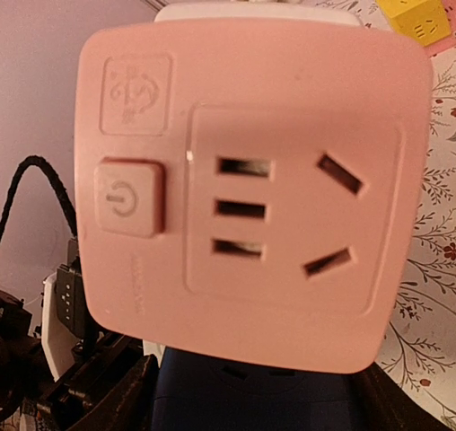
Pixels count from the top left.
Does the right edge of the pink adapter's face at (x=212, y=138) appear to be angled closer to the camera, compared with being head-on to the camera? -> Yes
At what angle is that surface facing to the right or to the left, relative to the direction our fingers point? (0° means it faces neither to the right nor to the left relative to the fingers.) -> 6 degrees left
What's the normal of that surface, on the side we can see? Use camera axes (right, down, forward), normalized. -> (-0.17, 0.24, -0.95)
